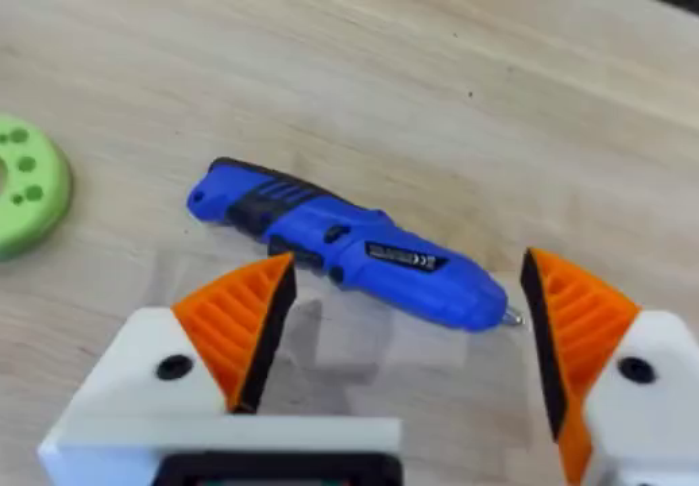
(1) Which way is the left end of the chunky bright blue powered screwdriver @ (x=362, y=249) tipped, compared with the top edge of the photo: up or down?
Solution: up
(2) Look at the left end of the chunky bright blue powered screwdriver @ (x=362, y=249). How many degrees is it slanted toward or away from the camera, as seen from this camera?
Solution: 6 deg away
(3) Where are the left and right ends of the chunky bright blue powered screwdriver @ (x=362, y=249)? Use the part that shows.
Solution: (x=200, y=173) and (x=520, y=322)
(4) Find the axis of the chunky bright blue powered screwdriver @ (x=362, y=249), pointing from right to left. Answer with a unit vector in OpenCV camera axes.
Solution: (-0.90, -0.42, 0.12)
